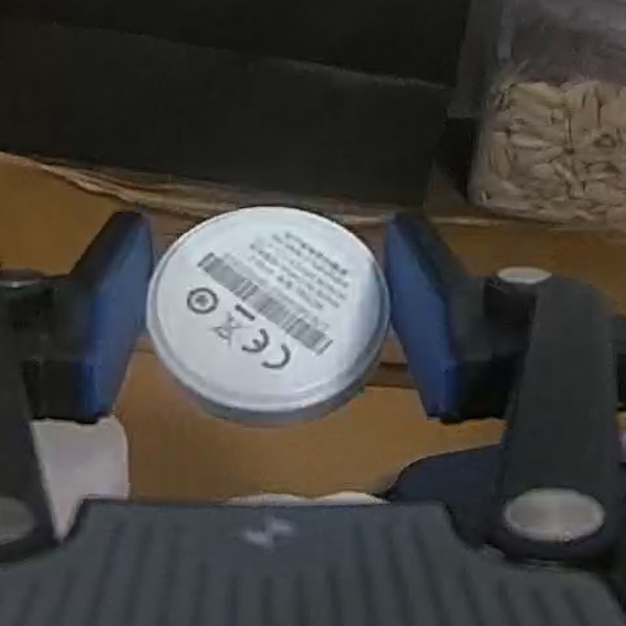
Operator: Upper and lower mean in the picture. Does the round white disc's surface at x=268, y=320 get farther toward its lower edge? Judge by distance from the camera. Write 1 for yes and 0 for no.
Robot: 0
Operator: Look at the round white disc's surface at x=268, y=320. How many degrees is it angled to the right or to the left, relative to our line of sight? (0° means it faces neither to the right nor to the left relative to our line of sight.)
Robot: 0°
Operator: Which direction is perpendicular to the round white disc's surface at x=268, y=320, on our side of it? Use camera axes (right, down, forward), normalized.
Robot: x=0.04, y=-0.38, z=-0.92
